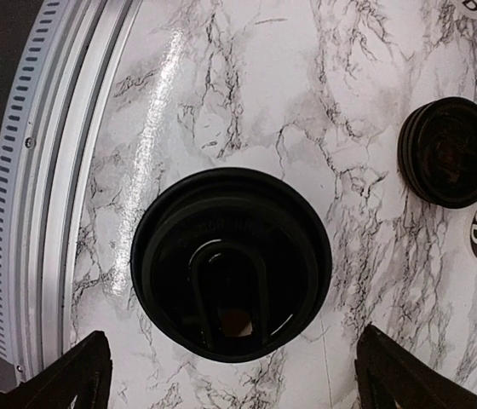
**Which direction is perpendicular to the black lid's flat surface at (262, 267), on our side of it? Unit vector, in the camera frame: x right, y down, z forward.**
x=-0.02, y=0.13, z=-0.99

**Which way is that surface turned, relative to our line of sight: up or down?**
Down.

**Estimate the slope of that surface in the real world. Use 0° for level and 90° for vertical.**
2°.

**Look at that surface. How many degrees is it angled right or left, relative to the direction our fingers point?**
Left by 2°.

